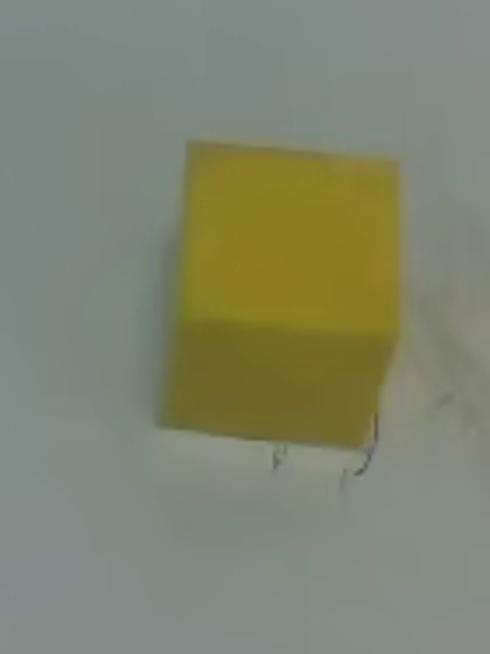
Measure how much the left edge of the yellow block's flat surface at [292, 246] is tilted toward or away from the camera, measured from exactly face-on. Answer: Toward by 7°
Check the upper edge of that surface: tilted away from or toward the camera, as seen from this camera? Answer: Away
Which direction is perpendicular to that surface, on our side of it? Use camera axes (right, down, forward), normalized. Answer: (0.08, -0.43, -0.90)
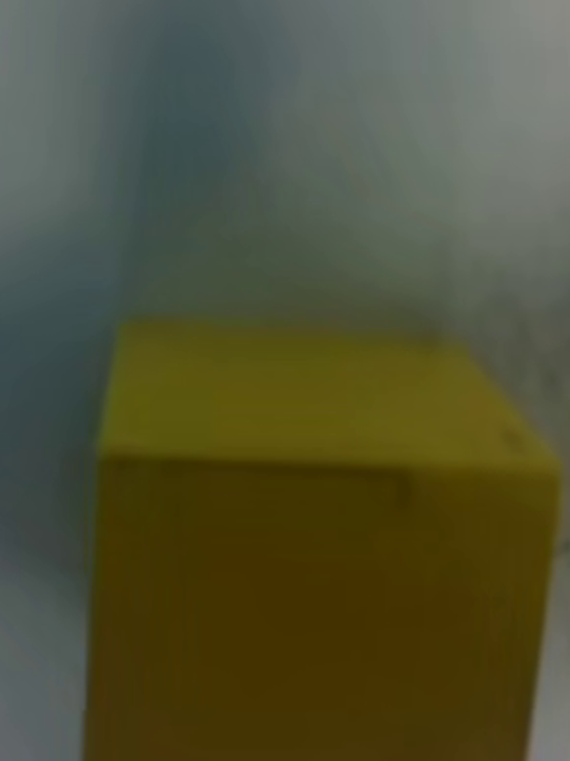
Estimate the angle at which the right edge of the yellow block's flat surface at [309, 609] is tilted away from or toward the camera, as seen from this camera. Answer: Away by 8°
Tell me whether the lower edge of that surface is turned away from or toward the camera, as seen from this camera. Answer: Away
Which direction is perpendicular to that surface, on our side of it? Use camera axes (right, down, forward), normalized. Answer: (0.11, 0.26, -0.96)
